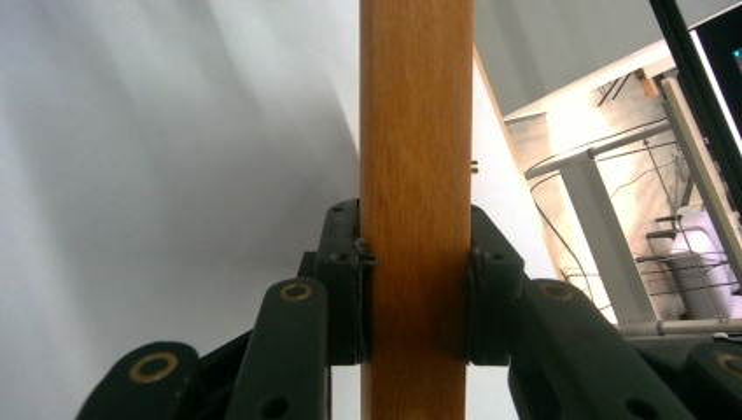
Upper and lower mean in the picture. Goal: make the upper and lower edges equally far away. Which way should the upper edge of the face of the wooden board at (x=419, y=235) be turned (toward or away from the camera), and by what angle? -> Turn it away from the camera by 8°.
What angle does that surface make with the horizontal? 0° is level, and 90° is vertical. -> 45°.
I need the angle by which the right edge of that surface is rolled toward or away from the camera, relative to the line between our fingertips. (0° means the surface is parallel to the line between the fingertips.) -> Away from the camera by 2°.
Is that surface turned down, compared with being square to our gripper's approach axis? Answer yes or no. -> No.
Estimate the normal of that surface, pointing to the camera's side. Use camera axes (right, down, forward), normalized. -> [0.04, 0.06, -1.00]
